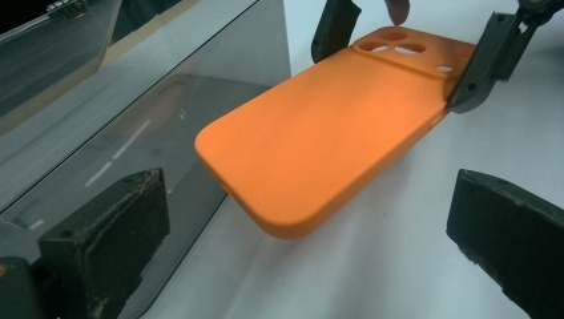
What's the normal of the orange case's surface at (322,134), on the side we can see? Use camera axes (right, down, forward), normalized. x=-0.15, y=-0.67, z=-0.72
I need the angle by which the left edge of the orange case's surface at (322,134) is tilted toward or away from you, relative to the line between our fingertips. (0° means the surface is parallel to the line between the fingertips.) Away by 9 degrees
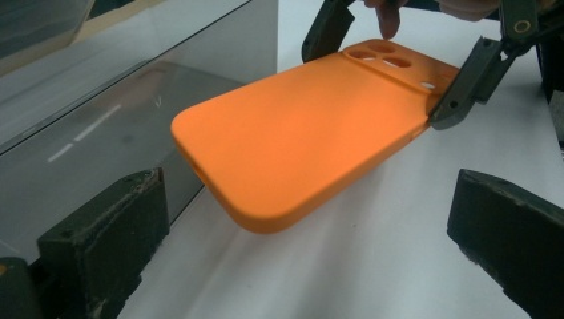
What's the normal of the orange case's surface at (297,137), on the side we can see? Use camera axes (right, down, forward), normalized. x=0.00, y=-0.70, z=-0.72
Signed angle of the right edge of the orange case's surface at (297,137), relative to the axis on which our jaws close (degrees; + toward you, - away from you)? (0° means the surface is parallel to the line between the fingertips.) 0
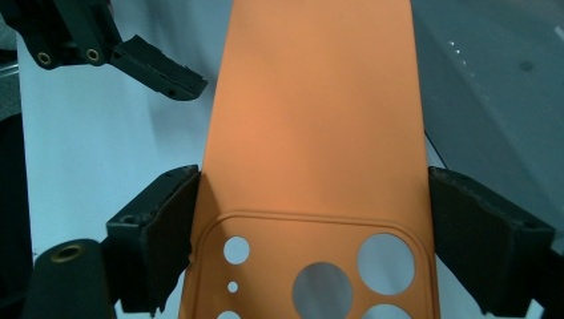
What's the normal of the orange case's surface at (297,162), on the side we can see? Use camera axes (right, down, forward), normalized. x=-0.02, y=-0.36, z=-0.93
